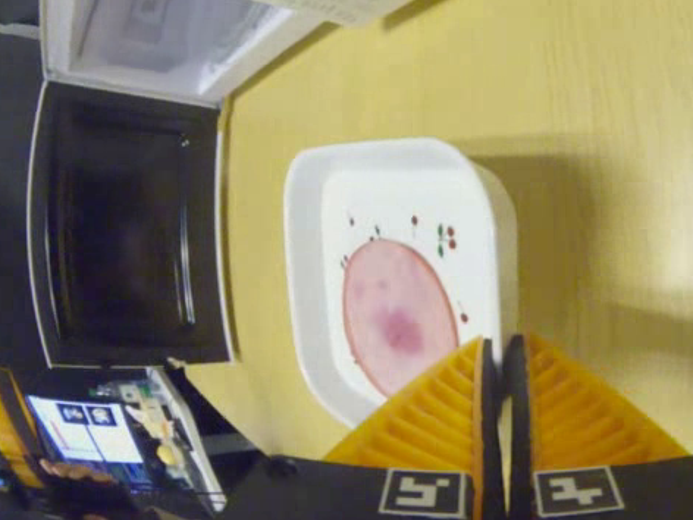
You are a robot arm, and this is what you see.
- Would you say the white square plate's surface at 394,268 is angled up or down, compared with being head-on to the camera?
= down
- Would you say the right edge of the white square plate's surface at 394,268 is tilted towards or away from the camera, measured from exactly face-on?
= towards the camera
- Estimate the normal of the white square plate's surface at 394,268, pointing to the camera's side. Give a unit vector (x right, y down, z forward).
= (-0.85, 0.07, -0.52)
